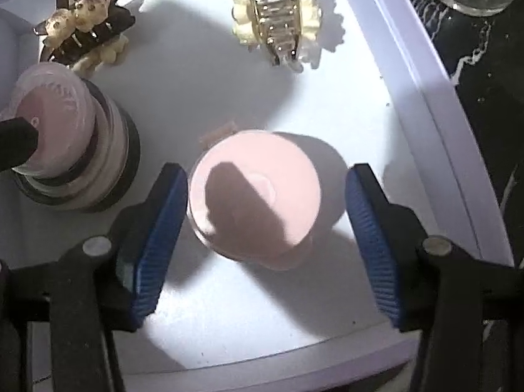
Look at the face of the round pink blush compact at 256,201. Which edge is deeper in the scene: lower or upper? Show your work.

Normal (right, down, forward): x=-0.03, y=-0.18, z=-0.98
Result: upper

